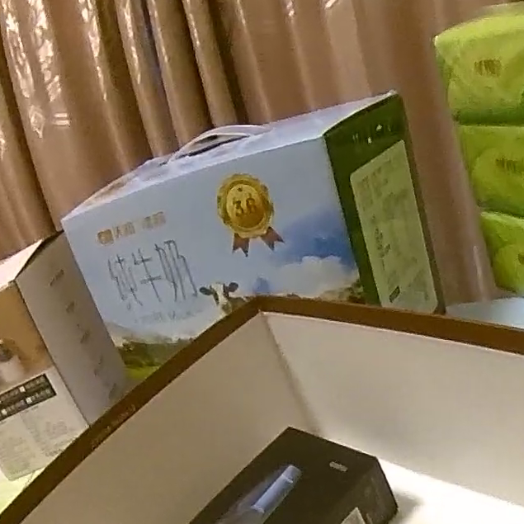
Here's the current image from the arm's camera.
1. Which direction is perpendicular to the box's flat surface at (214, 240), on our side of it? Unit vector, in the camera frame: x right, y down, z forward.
x=-0.51, y=0.43, z=-0.75
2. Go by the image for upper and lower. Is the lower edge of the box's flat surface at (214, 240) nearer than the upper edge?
no
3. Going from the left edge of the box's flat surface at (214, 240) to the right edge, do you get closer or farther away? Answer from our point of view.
closer
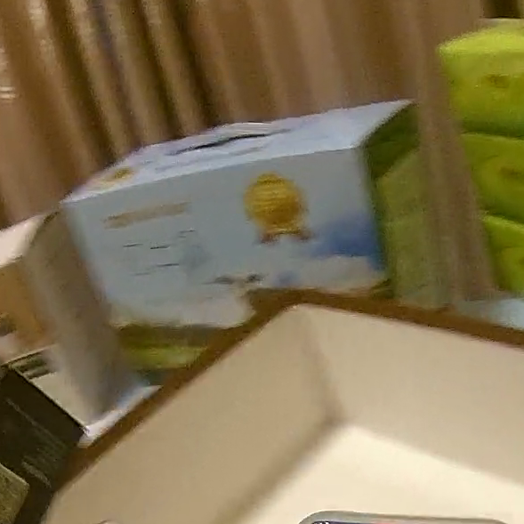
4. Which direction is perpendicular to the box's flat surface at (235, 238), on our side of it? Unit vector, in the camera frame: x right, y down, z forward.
x=-0.44, y=0.44, z=-0.78
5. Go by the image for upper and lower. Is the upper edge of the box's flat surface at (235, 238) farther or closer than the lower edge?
closer
